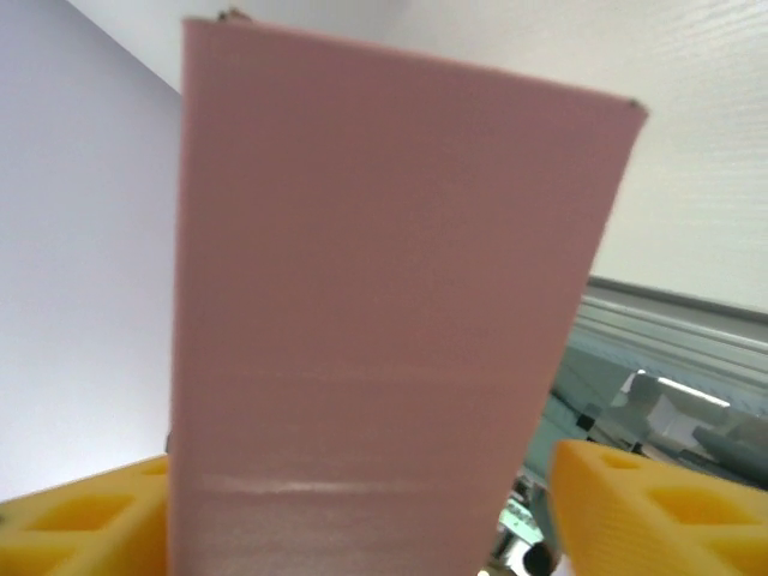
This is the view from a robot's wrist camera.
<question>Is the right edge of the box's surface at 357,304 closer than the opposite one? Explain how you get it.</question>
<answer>Normal (right, down, forward): x=0.18, y=0.38, z=-0.90
Result: no</answer>
